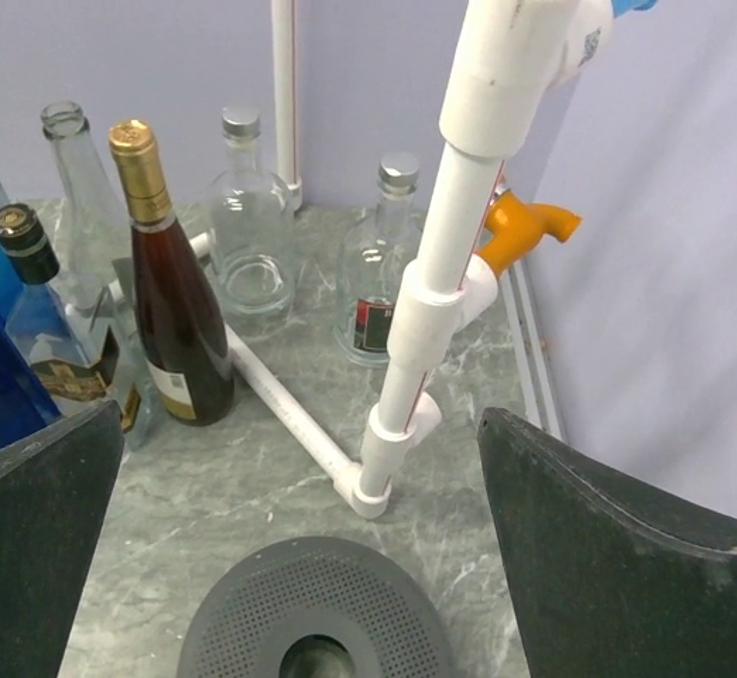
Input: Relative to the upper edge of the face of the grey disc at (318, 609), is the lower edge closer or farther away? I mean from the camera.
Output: closer
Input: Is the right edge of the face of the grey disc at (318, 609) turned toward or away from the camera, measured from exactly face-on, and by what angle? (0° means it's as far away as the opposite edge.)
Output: away from the camera by 1 degree
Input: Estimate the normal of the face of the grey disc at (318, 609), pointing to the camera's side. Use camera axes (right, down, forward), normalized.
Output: [0.08, -0.57, -0.82]
